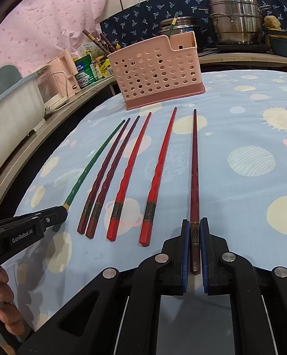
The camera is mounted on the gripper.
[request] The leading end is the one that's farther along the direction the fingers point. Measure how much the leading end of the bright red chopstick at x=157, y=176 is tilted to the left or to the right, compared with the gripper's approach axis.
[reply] Right by 1 deg
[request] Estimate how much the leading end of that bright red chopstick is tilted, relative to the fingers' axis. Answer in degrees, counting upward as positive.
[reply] 34
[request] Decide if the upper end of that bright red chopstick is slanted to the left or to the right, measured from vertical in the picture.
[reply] Right
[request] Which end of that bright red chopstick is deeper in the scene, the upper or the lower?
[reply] Upper
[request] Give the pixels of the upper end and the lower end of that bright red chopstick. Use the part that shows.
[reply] x=175, y=107 and x=143, y=246
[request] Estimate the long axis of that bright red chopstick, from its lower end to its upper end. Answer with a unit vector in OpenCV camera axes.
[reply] x=0.22, y=-0.73, z=0.64
